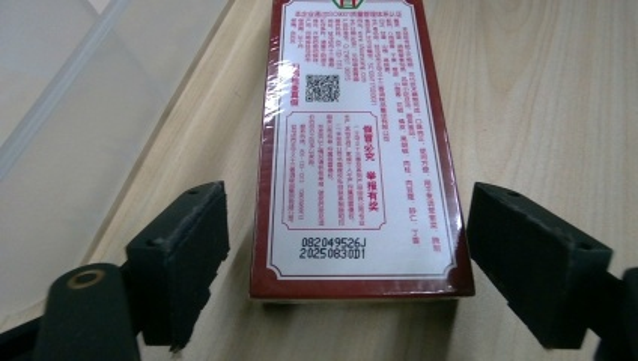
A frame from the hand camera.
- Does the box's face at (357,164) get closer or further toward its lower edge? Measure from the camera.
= closer
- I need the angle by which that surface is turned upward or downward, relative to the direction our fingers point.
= 41° upward
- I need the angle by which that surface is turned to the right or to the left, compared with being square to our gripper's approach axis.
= 0°
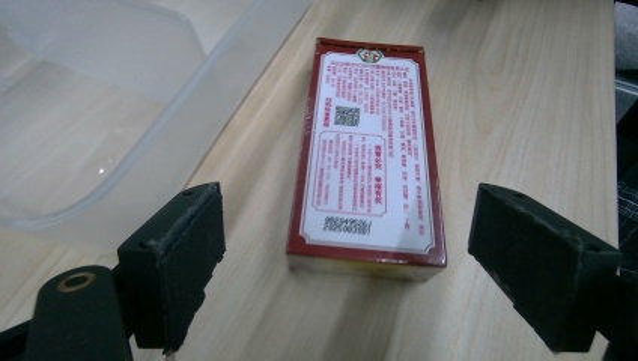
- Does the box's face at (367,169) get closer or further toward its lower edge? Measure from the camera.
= closer
